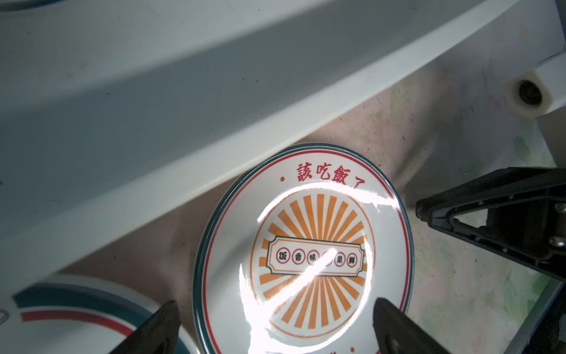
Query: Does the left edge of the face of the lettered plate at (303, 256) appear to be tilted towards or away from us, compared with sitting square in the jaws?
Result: Towards
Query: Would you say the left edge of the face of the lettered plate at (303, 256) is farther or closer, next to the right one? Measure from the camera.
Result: Closer
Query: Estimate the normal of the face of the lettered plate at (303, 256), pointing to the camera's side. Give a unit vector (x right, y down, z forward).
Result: (0.34, -0.08, -0.94)
